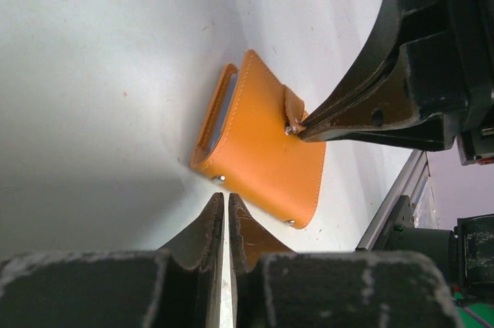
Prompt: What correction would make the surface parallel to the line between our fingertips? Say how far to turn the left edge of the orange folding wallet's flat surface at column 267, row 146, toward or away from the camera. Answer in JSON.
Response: {"turn": "away", "degrees": 44}

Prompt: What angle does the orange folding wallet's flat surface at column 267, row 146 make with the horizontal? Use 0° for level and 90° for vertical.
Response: 2°

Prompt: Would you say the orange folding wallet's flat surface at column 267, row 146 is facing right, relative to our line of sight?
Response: Yes

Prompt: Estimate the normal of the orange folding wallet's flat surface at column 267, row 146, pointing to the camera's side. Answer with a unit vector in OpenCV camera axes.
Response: [0.73, -0.07, -0.68]

